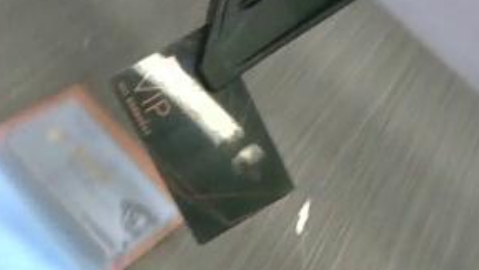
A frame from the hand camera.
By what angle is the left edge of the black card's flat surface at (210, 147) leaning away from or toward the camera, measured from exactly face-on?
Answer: Toward by 13°.
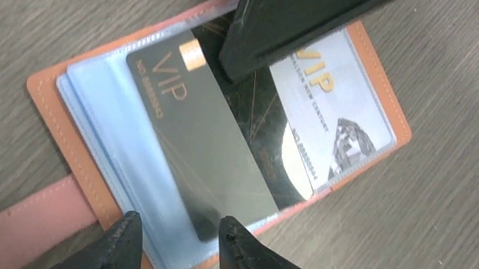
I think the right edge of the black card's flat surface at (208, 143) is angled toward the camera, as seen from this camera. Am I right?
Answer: No.
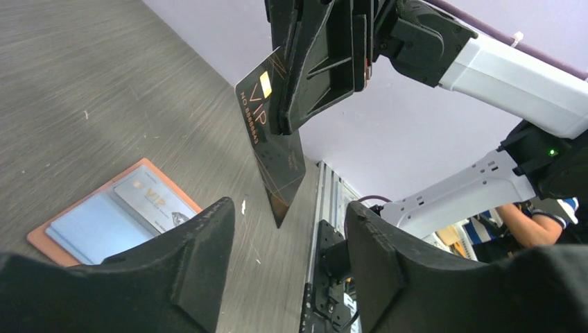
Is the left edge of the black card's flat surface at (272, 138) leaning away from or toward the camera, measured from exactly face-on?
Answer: Toward.
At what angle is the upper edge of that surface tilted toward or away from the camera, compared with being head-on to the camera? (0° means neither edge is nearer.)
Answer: Toward by 1°.
